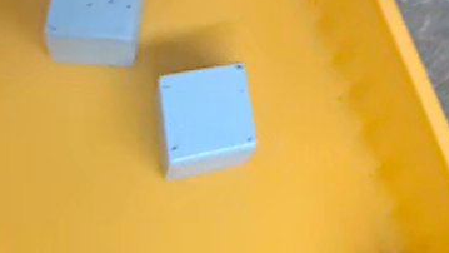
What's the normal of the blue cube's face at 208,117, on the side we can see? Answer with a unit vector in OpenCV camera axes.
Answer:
x=0.07, y=-0.22, z=-0.97
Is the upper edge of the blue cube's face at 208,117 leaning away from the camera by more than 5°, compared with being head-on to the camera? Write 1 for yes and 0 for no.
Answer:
1
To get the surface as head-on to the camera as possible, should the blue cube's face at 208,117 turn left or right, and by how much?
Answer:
Turn it left by 3°
